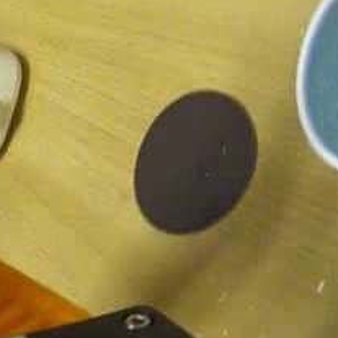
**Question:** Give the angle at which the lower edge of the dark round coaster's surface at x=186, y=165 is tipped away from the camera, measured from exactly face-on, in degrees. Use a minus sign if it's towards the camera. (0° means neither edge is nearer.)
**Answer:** 0

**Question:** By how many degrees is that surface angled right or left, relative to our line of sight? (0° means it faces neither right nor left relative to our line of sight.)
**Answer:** left by 36 degrees

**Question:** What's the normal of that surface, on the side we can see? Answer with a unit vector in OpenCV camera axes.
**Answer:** [-0.61, -0.01, -0.79]

